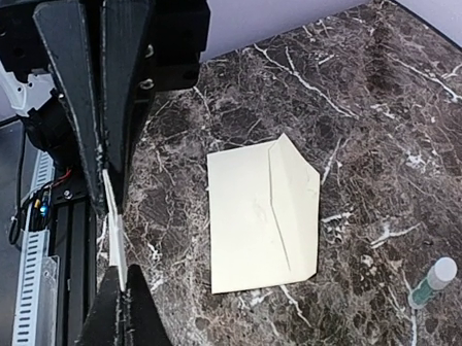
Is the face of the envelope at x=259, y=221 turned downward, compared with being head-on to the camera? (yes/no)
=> no
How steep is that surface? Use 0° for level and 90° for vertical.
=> 0°
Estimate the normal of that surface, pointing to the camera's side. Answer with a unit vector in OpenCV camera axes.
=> [-0.16, -0.59, -0.79]
